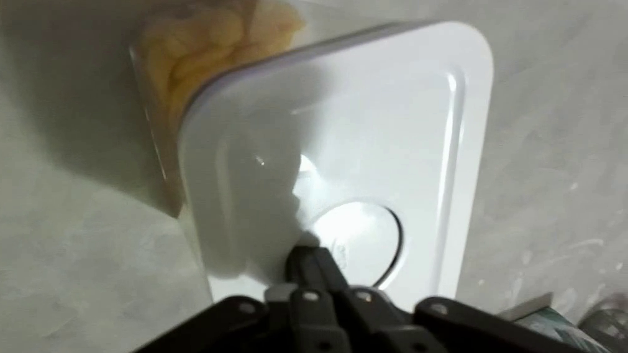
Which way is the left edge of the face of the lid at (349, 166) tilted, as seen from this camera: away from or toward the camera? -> Toward
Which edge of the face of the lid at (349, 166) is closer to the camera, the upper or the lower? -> Upper
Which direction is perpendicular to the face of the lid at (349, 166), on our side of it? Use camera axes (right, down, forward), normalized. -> x=0.40, y=0.46, z=-0.80
